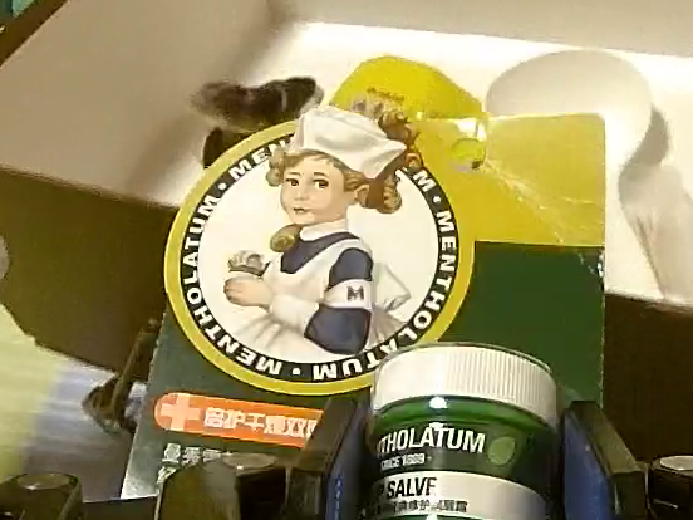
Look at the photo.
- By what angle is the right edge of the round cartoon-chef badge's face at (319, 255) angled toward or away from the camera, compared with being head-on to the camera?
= 13 degrees toward
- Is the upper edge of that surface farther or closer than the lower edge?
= Farther
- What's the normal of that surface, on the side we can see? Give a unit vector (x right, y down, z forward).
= [-0.17, -0.47, -0.87]
